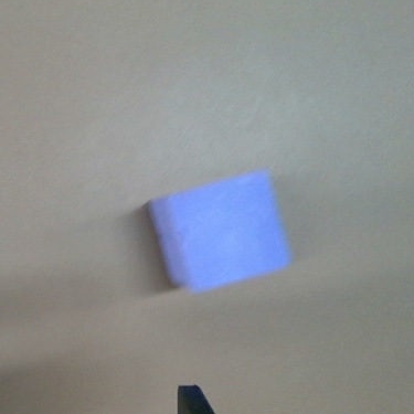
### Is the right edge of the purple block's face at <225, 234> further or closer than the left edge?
Further

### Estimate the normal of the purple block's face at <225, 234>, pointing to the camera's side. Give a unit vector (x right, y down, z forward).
(0.25, -0.07, -0.97)

